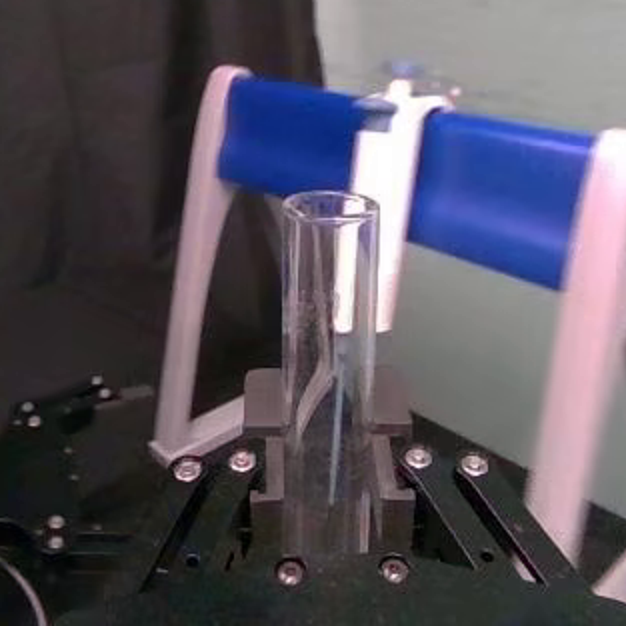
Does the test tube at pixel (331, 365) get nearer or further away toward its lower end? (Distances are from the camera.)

further away

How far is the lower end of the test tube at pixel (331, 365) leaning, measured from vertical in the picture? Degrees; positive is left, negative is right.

1

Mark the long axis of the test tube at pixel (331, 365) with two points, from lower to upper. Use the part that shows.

(328, 556) and (334, 192)

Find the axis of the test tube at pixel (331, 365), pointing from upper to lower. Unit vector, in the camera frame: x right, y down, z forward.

(-0.02, 0.94, 0.34)

